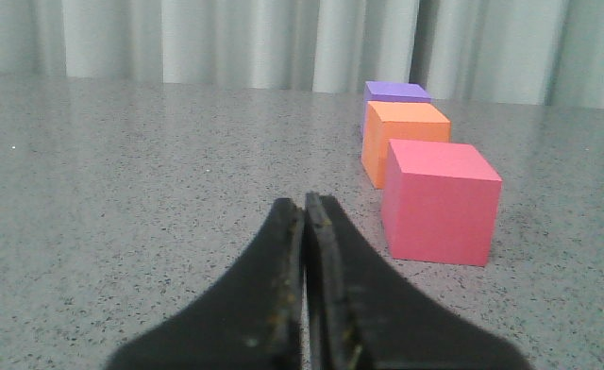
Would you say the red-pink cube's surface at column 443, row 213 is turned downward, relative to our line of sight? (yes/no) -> yes
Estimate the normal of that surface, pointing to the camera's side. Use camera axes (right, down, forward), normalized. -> (-0.07, 0.44, -0.90)
